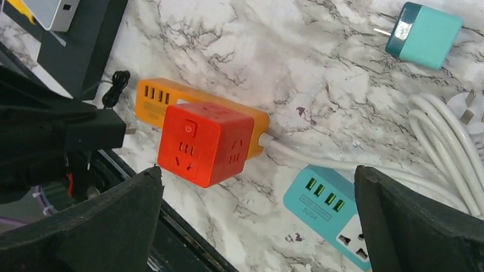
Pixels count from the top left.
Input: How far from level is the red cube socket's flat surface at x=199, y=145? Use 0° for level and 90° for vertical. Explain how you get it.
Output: Normal (right, down, forward): x=-0.51, y=0.14, z=-0.85
Up: x=-0.52, y=0.17, z=-0.84
Result: 2°
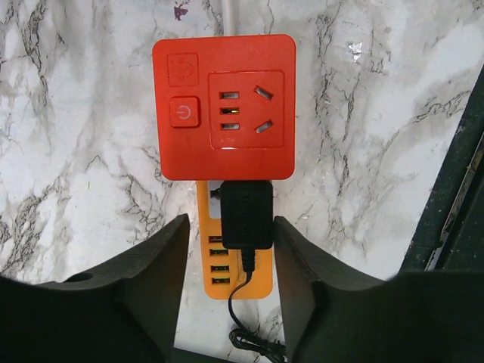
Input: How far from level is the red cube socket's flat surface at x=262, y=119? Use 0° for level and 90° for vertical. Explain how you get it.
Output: Normal (right, down, forward): x=-0.07, y=0.21, z=-0.98
Up: x=-0.04, y=0.21, z=-0.98
Result: 2°
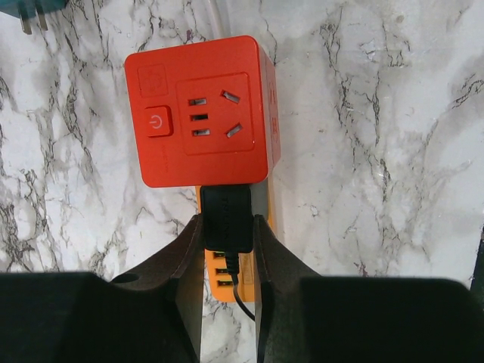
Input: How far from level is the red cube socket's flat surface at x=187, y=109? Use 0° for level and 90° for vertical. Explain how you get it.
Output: Normal (right, down, forward): x=-0.18, y=0.22, z=-0.96
Up: x=-0.16, y=0.23, z=-0.96
Result: 1°
